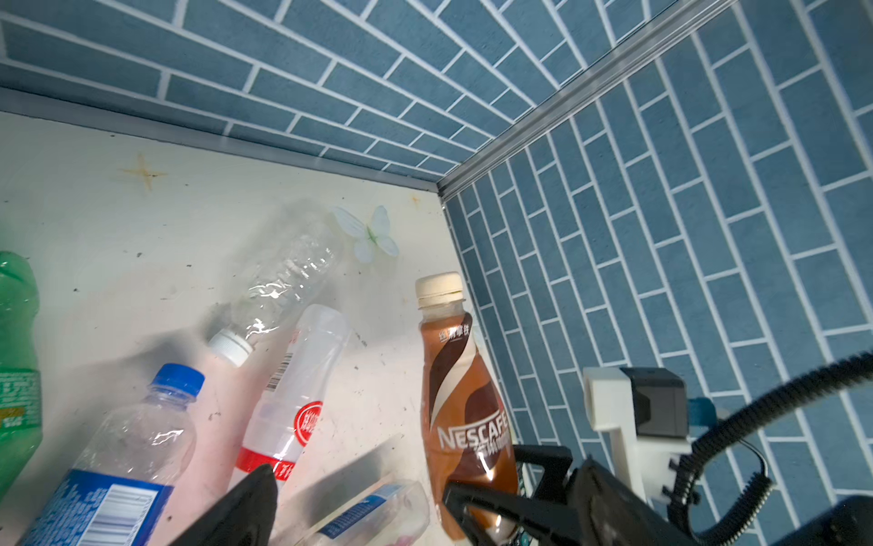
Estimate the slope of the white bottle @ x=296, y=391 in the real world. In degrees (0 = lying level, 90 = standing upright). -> 5 degrees
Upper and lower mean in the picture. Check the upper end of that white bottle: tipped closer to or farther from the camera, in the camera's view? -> farther from the camera
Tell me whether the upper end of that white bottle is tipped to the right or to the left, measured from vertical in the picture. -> to the right
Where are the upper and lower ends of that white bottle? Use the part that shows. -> x=331, y=308 and x=253, y=493
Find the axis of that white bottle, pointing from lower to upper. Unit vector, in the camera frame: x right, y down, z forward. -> (0.22, -0.80, 0.56)
